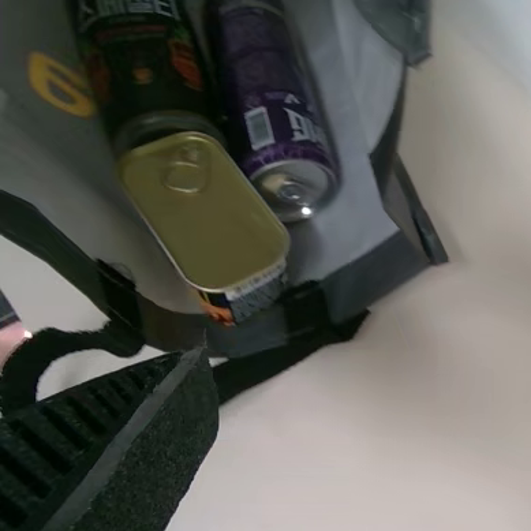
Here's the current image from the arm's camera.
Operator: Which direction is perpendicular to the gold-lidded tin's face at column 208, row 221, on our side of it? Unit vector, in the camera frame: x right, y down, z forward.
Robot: (-0.10, -0.50, -0.86)
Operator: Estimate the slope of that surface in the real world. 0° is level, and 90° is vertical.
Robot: 1°
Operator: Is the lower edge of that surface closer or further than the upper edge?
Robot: closer
